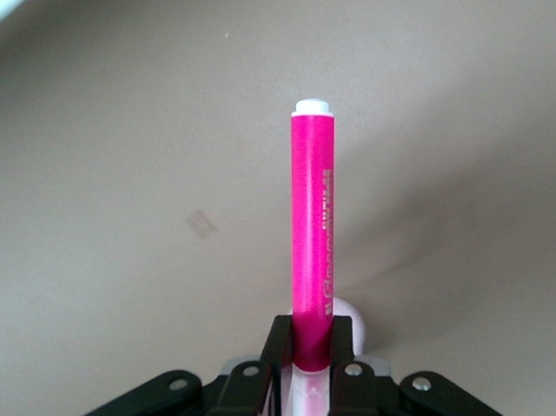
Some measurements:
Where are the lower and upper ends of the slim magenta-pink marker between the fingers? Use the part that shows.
[313, 370] and [312, 99]
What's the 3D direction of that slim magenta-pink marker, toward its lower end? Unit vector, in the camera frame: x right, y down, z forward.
x=0.02, y=0.99, z=0.16
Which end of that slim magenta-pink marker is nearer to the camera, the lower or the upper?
upper
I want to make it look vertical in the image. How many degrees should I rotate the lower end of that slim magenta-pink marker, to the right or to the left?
0 degrees
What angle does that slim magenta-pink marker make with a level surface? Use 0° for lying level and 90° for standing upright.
4 degrees
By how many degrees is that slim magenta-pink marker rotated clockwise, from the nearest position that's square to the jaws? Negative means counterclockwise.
1
